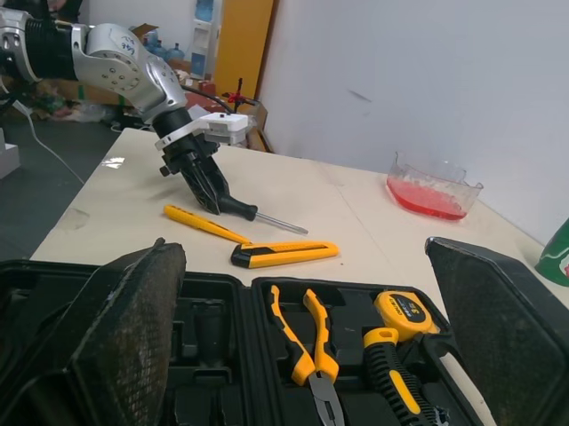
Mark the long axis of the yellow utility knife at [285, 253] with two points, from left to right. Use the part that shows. [231, 259] and [338, 247]
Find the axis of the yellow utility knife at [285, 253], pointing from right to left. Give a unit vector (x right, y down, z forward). [-0.82, 0.02, -0.57]
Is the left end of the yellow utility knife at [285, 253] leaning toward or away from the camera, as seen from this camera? toward
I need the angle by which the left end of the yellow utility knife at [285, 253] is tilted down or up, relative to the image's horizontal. 6 degrees down
